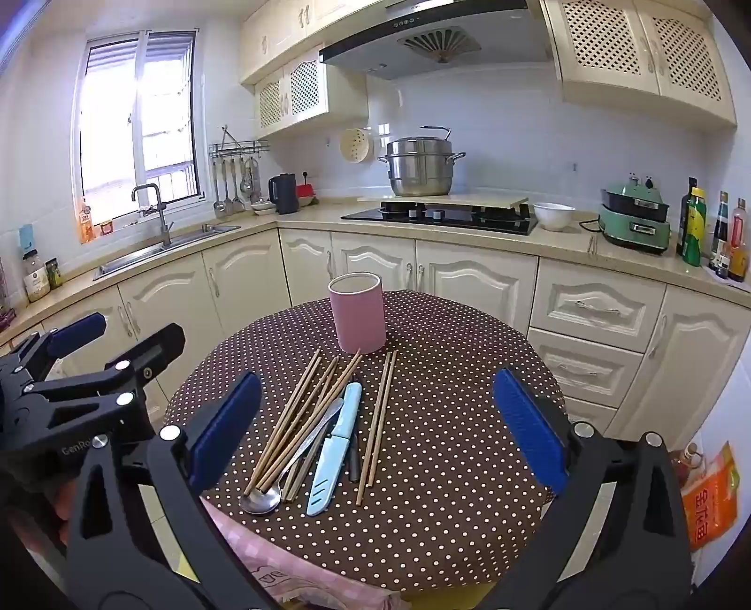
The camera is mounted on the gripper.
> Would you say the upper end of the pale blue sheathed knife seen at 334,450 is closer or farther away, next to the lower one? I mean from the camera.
farther away
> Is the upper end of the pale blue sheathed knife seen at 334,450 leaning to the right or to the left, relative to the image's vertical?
to the right
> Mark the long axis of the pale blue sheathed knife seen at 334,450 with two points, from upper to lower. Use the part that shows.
357,382 and 312,517
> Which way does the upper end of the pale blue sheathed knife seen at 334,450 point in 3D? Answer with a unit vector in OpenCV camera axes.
(0.18, -0.51, 0.84)
